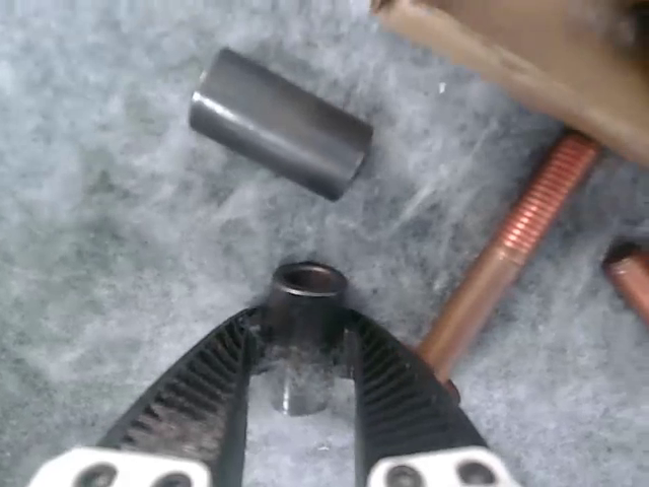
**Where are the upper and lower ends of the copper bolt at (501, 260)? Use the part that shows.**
(585, 137) and (426, 371)

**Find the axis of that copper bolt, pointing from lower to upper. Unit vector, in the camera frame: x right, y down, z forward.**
(0.45, -0.84, -0.30)

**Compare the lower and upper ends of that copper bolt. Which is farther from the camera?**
The lower end.

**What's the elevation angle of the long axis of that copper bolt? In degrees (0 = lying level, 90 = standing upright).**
1°.

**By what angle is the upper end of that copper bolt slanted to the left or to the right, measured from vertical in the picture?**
To the right by 34°.

